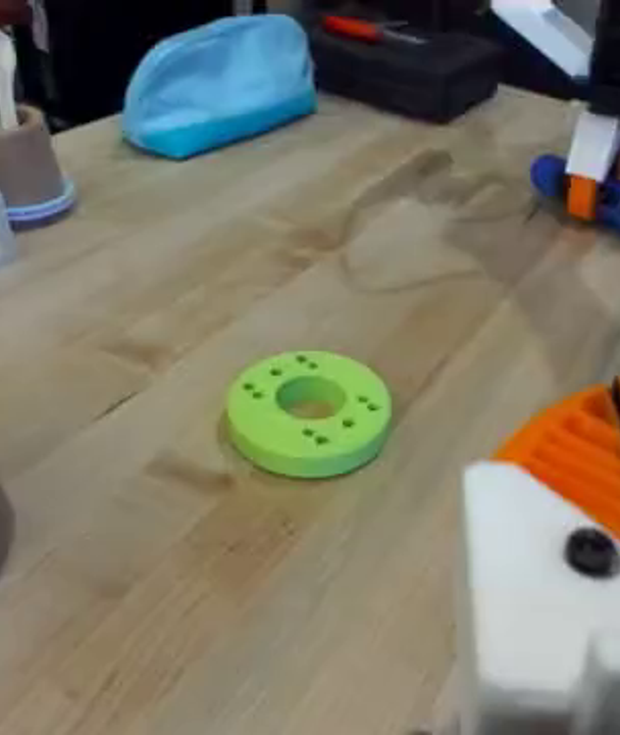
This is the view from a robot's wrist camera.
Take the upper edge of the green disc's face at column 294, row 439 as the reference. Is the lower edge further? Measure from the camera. No
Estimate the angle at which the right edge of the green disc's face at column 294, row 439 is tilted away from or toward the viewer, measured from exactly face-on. 0 degrees
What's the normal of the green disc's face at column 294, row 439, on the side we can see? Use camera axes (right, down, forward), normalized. [0.02, -0.78, -0.62]
